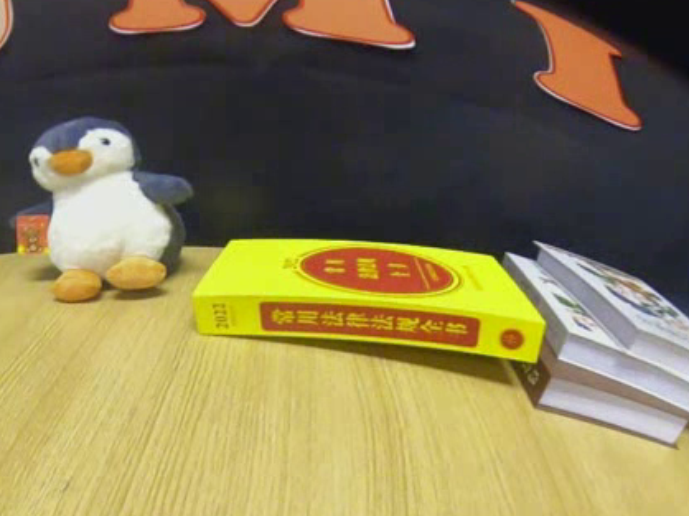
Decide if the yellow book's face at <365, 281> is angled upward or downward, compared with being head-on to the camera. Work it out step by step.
Normal (right, down, forward): (0.01, -0.95, -0.32)
Result: Up.
